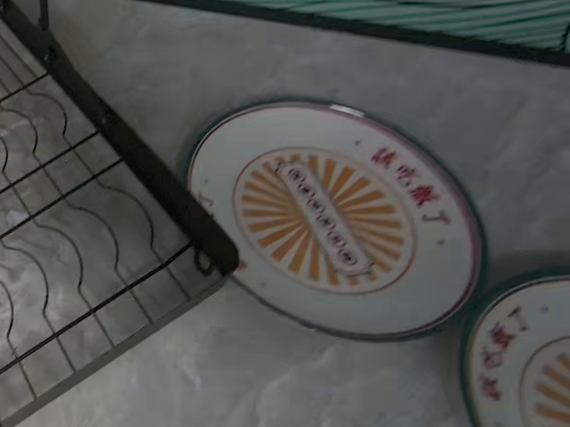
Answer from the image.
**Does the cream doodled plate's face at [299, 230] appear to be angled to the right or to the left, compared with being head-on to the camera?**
Right.

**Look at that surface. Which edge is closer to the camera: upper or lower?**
Lower.

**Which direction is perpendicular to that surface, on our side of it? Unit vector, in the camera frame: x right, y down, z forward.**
x=0.22, y=-0.42, z=-0.88

